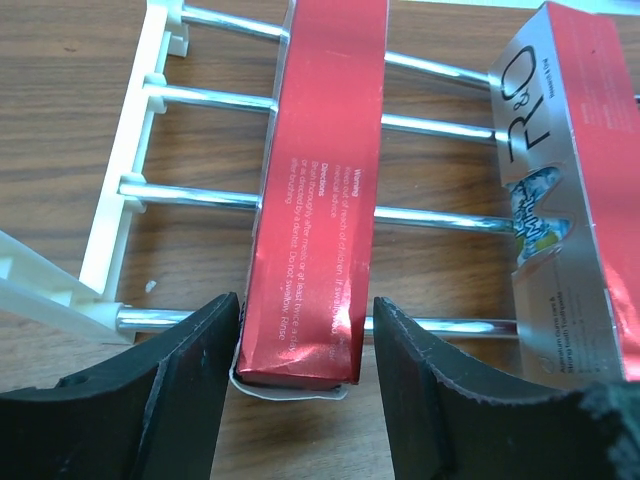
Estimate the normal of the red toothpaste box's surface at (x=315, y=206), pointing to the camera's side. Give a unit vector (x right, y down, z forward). [0.14, -0.32, -0.94]
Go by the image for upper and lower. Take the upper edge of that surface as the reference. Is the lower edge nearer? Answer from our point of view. yes
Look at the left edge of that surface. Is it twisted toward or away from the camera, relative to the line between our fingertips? toward the camera
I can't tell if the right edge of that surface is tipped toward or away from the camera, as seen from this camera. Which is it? away from the camera
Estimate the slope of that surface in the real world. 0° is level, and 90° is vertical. 3°
